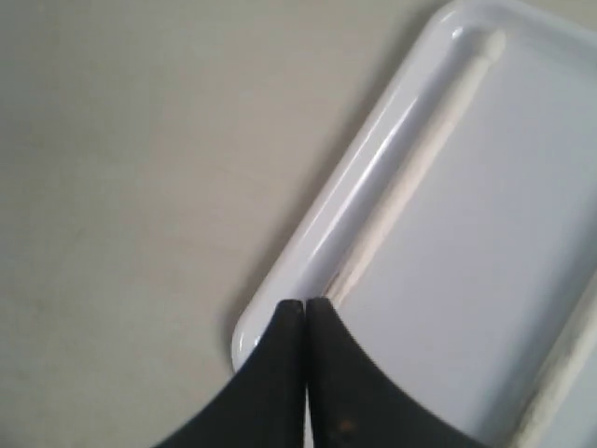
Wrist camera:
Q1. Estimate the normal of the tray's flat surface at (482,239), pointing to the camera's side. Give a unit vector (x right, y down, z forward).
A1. x=-0.32, y=-0.06, z=-0.95

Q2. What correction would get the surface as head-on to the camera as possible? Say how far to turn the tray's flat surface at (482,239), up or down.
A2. turn it down by 2 deg

